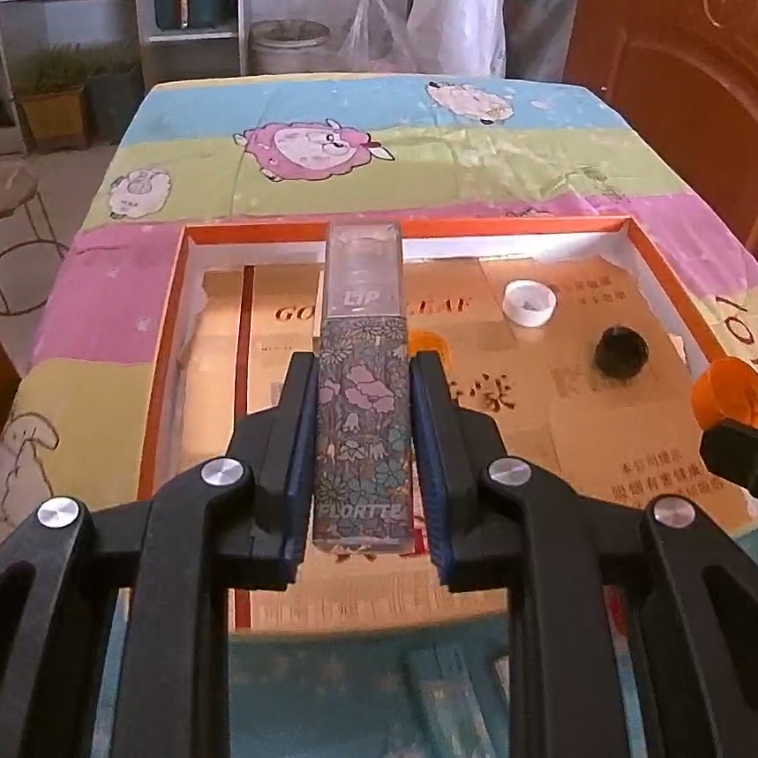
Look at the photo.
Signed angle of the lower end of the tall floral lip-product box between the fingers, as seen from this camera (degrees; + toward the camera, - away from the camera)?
19

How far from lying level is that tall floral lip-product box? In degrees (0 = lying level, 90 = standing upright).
19 degrees

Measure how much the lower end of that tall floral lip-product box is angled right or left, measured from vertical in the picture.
1 degree right

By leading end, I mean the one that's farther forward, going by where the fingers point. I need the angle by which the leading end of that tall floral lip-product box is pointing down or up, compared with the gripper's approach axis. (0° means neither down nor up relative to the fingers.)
40 degrees up

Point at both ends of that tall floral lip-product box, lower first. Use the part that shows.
(367, 558) and (364, 223)

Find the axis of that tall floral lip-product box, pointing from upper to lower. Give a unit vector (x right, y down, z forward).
[0.02, 0.95, -0.32]

